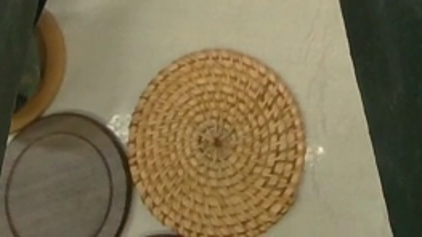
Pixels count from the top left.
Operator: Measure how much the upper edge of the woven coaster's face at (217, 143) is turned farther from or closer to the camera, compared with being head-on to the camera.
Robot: 2° farther from the camera.
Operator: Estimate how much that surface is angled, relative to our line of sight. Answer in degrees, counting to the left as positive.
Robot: 9
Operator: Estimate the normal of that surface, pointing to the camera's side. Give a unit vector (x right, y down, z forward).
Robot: (-0.17, -0.06, -0.98)
